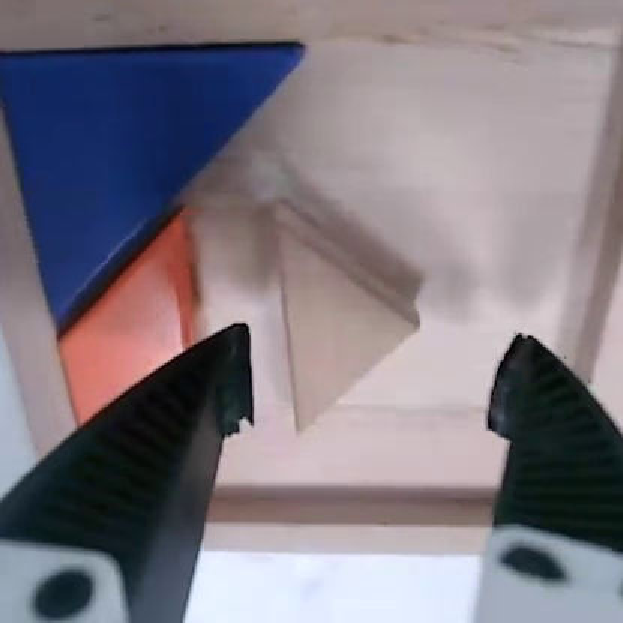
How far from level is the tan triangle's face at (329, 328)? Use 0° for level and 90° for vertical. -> 3°
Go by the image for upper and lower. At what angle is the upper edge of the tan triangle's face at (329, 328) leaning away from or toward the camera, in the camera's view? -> 31° toward the camera
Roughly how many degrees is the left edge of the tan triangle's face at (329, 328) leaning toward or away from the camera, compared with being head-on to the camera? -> 4° toward the camera
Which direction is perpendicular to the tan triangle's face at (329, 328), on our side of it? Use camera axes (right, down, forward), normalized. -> [0.04, 0.49, -0.87]
